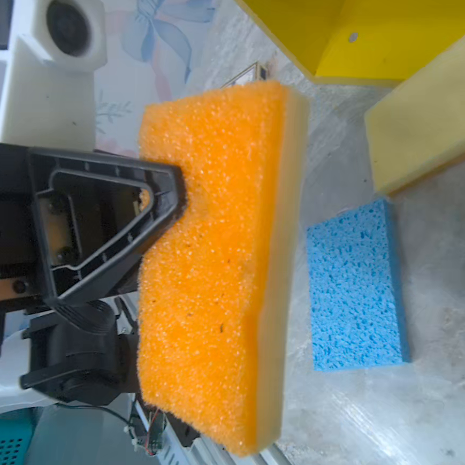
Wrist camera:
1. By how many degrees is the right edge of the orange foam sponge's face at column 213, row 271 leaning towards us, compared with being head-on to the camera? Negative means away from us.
47
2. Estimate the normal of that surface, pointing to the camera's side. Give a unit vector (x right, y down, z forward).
(-0.69, -0.05, -0.72)
